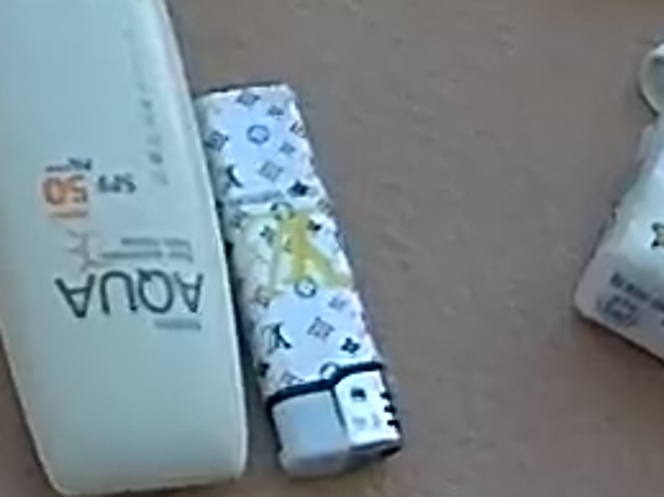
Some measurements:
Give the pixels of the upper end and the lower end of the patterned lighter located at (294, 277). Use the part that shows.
(239, 82) and (345, 473)
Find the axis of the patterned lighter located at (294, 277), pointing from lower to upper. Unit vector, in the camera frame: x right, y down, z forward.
[-0.25, -0.86, 0.45]
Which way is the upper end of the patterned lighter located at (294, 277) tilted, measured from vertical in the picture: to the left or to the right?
To the left.
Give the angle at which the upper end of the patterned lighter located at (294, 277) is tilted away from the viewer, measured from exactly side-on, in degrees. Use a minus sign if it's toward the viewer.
27
